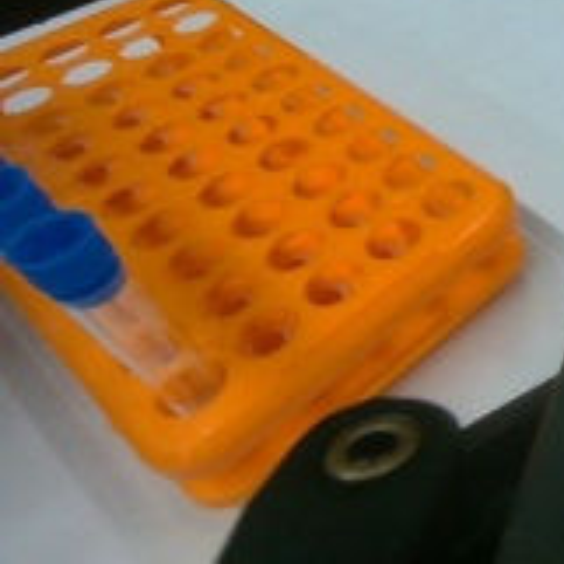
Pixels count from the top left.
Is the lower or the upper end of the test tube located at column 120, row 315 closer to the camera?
the upper end
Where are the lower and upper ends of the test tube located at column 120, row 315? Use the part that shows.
column 202, row 402 and column 31, row 221
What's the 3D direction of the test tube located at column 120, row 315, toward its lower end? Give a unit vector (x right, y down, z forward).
(0.32, 0.57, 0.75)
